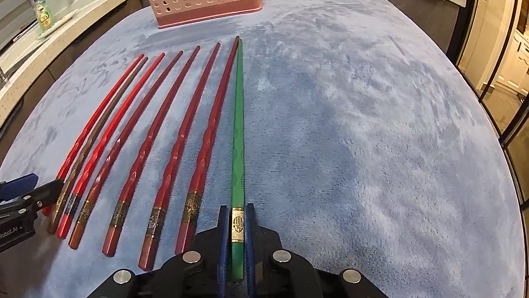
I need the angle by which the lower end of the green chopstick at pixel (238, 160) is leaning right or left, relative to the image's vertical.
1 deg left
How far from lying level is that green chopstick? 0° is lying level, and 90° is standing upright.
2 deg
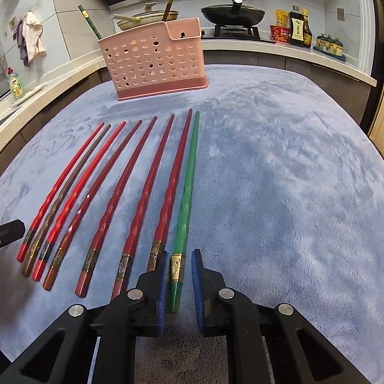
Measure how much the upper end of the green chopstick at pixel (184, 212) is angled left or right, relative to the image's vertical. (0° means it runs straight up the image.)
8 deg right
